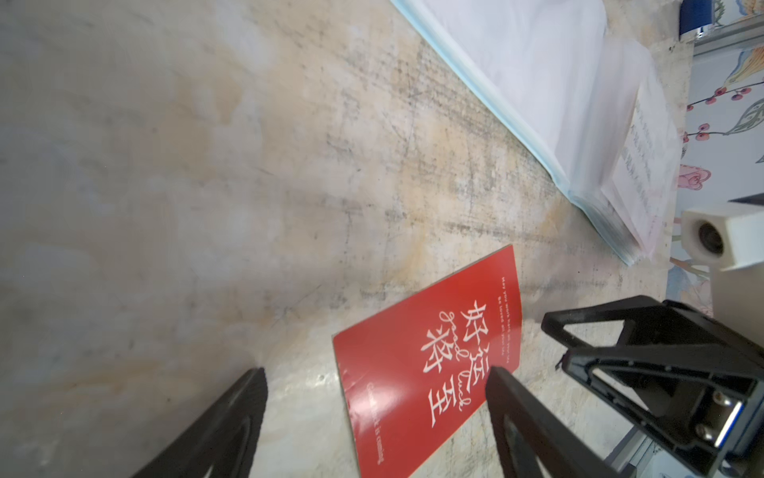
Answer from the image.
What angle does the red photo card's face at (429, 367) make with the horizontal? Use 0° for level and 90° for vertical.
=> 0°
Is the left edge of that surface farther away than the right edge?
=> No
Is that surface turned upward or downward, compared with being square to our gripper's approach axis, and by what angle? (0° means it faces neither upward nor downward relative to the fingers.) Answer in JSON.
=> {"direction": "up", "degrees": 22}
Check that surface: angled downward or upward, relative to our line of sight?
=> Down
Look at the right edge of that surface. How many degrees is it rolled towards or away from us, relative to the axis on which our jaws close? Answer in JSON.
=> {"direction": "away", "degrees": 34}
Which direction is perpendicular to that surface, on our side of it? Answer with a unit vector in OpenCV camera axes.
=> (0.57, 0.09, -0.82)
